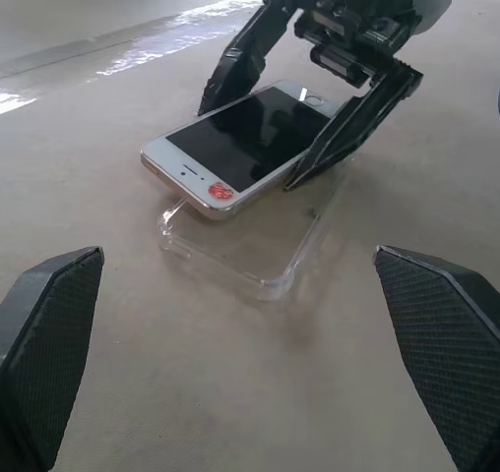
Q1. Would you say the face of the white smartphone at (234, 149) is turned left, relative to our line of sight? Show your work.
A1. Normal (right, down, forward): [0.17, -0.63, -0.76]
Result: Nope

